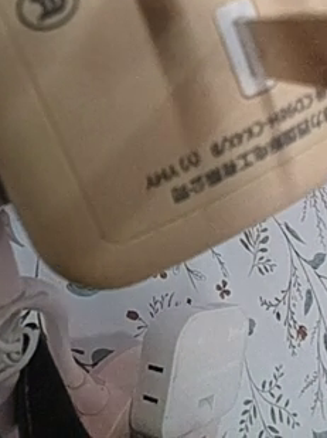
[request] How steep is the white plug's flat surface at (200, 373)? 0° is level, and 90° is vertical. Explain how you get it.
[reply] Normal (right, down, forward): x=0.70, y=0.04, z=-0.72
Up: x=0.59, y=-0.32, z=-0.75
Result: 22 degrees
